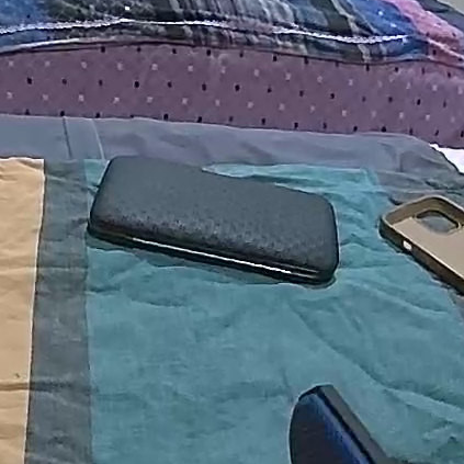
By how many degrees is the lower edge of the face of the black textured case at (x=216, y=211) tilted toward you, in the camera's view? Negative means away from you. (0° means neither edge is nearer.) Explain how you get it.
Normal (right, down, forward): x=0.22, y=-0.76, z=-0.61
Result: 52
